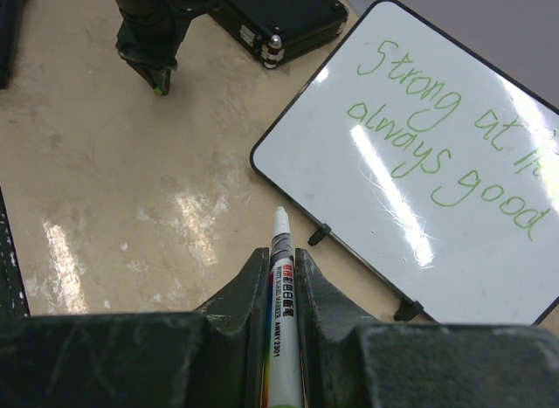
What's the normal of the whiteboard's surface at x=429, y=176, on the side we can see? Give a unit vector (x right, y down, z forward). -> x=-0.20, y=-0.08, z=-0.98
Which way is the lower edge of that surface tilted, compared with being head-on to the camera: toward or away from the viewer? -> Toward.
